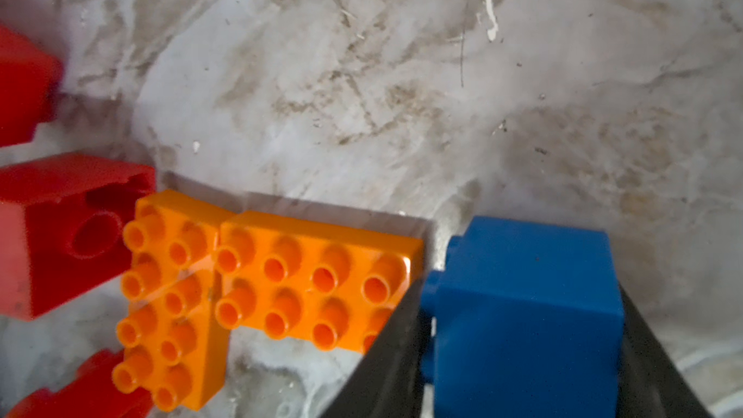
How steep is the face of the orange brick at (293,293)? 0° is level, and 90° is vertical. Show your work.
Normal (right, down, forward): x=-0.50, y=0.33, z=-0.80
Up: x=-0.50, y=0.36, z=-0.79
Result: 2 deg
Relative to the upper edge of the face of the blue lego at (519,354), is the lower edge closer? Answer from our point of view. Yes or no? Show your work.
Normal (right, down, forward): x=-0.44, y=0.29, z=-0.85
Result: no
